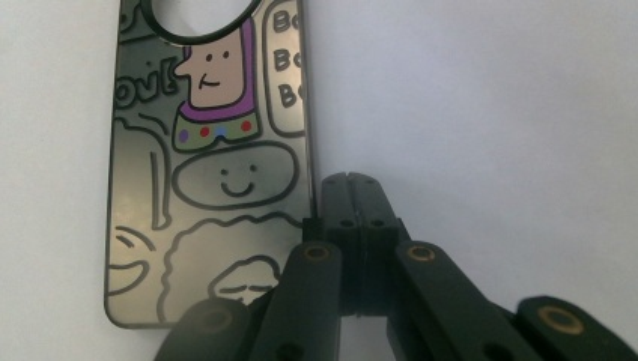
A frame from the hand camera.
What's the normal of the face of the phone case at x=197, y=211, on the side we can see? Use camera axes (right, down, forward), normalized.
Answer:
x=-0.19, y=-0.13, z=-0.97
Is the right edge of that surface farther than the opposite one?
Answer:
Nope
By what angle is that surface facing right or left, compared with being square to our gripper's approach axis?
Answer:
Left by 13 degrees
